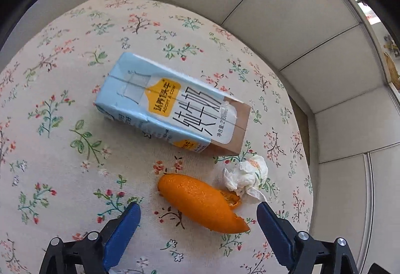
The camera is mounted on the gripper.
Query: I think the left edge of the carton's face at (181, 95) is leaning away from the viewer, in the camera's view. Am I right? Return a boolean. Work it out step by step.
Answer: Normal (right, down, forward): [0.37, -0.09, -0.92]
Result: false
